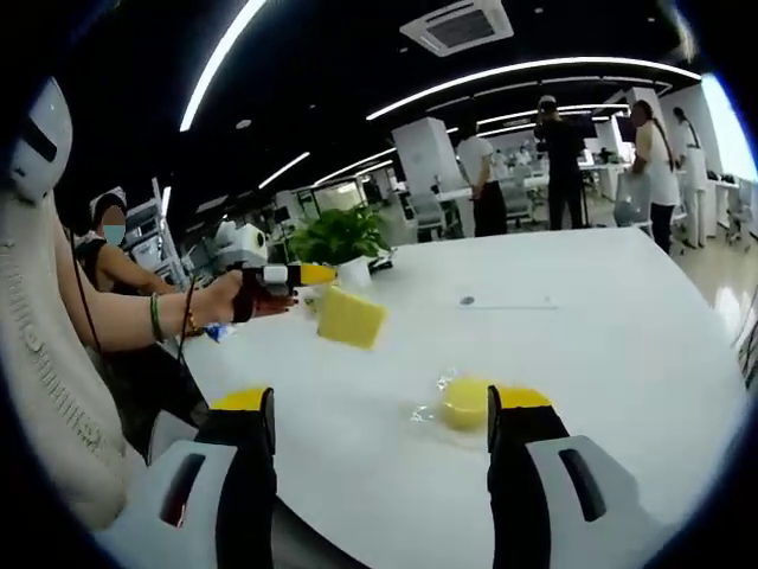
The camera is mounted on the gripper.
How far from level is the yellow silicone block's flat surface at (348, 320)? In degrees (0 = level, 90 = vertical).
82°
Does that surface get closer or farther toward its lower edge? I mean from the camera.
farther
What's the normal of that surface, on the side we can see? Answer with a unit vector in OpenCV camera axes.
(0.14, 0.16, -0.98)
